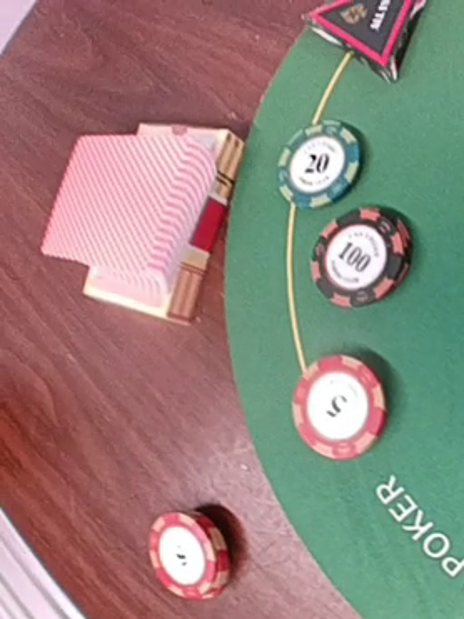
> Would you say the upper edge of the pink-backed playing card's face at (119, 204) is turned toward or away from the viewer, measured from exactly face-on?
away
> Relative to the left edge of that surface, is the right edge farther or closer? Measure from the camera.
closer
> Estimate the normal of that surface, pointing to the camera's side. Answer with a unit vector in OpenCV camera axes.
(-0.57, -0.15, -0.81)
